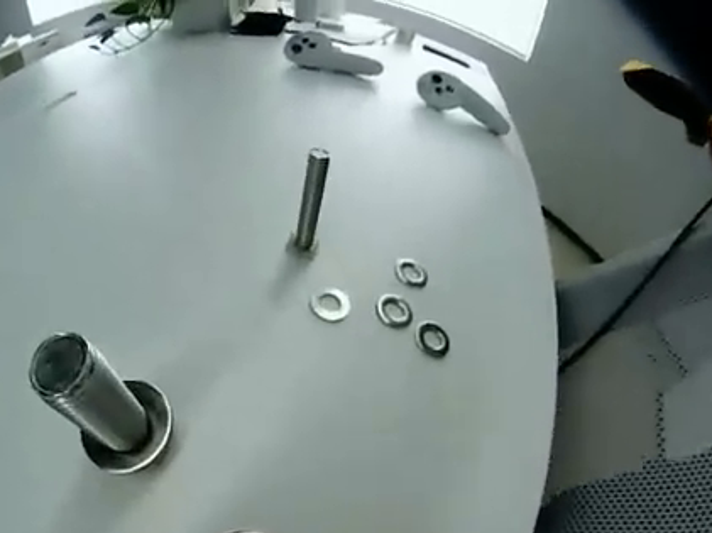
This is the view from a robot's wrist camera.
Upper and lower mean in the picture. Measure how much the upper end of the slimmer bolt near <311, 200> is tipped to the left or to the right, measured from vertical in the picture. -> to the right by 10 deg
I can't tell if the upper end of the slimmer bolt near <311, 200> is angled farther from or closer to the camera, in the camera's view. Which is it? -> closer to the camera
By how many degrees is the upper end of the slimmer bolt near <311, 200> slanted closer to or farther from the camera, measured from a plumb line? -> closer to the camera by 1 deg
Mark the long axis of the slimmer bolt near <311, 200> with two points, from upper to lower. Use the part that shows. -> <320, 148> and <302, 252>
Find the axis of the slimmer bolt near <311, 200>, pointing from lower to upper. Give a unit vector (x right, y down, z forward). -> (0.27, -0.66, -0.70)
